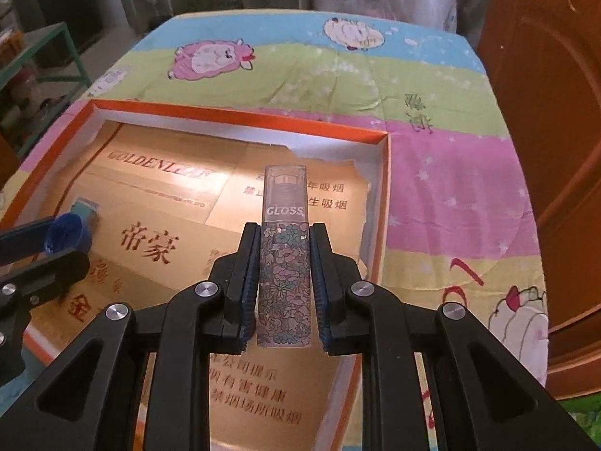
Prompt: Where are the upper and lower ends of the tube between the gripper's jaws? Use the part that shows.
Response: <286, 165> and <284, 348>

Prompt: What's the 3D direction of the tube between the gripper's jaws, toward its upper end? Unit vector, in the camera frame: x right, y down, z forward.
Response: x=-0.01, y=-0.94, z=0.35

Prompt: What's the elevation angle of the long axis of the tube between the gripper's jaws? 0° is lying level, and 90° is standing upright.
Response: 8°

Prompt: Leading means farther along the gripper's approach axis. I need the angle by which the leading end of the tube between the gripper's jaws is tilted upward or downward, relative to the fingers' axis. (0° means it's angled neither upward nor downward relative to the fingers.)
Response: upward by 41°

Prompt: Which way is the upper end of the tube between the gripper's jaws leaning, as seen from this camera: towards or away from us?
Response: away from us

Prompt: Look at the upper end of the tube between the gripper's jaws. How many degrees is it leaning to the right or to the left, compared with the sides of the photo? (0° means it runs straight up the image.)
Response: to the right by 1°

